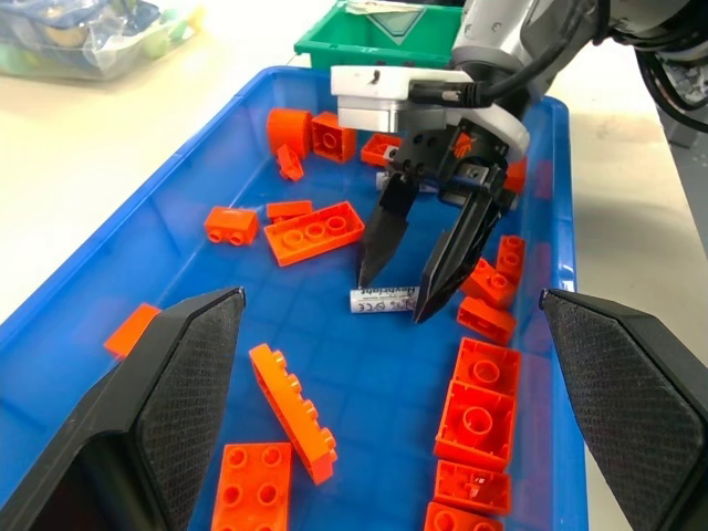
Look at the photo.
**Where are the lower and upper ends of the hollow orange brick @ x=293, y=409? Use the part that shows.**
x=331, y=476 and x=257, y=346

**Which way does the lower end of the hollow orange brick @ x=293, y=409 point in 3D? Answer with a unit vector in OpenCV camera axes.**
[0.51, 0.52, -0.69]

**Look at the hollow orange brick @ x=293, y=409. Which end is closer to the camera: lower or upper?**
the lower end

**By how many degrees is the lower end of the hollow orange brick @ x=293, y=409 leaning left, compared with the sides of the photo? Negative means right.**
-30

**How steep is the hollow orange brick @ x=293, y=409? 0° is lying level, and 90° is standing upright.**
8°

